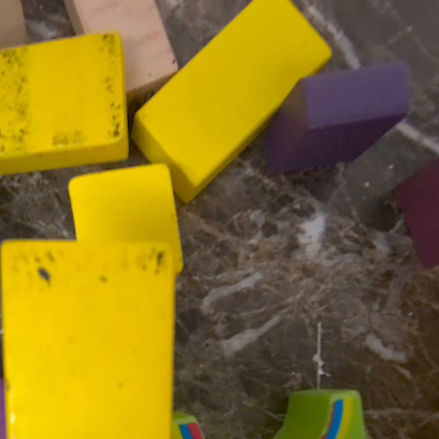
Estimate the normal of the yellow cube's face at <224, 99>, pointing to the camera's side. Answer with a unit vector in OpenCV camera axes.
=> x=0.25, y=-0.33, z=-0.91
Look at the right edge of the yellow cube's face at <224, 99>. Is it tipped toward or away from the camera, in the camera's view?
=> away
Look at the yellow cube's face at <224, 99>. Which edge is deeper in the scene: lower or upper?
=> upper
